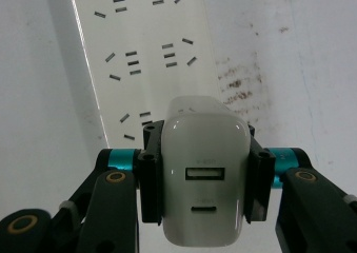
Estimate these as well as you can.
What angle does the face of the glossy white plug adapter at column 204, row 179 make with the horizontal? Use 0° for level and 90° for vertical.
8°.

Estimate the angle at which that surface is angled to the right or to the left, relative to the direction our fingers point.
0°.

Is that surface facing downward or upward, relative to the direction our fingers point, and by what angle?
5° up.

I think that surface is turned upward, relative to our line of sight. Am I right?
Nope.

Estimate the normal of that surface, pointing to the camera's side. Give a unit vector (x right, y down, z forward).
[0.03, 0.22, -0.97]

